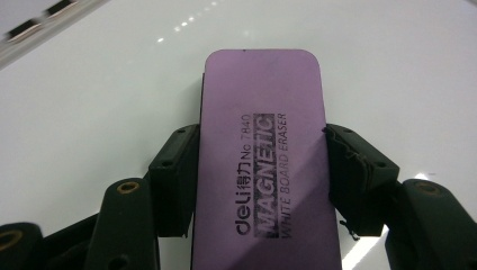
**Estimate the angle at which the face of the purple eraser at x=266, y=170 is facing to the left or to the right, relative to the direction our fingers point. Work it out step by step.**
Normal (right, down, forward): [0.00, -0.33, -0.94]
Fingers: [0.00, -0.30, 0.95]
Result: 0 degrees

